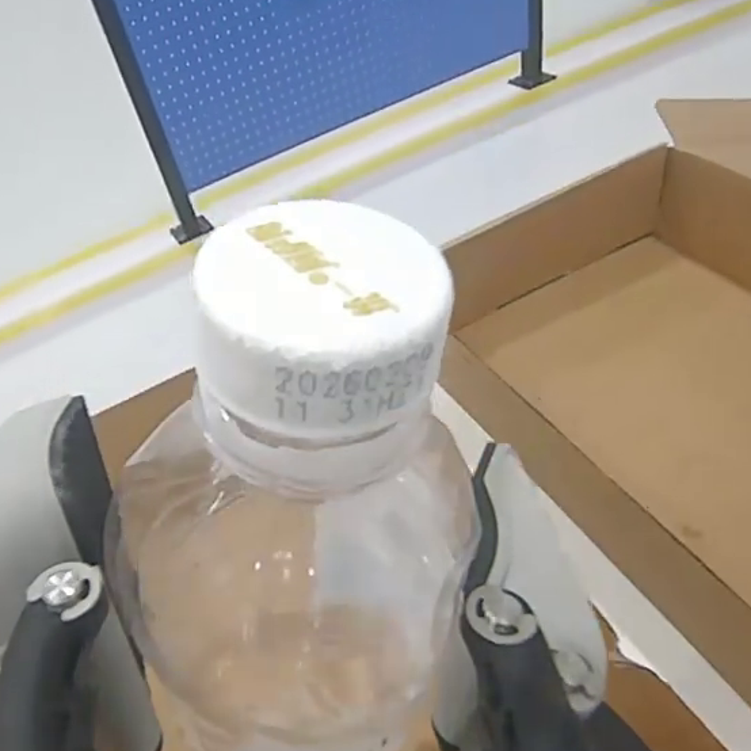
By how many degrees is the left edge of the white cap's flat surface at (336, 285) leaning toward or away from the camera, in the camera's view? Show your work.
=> Normal (right, down, forward): x=0.10, y=-0.69, z=-0.72
Result: 5° toward the camera
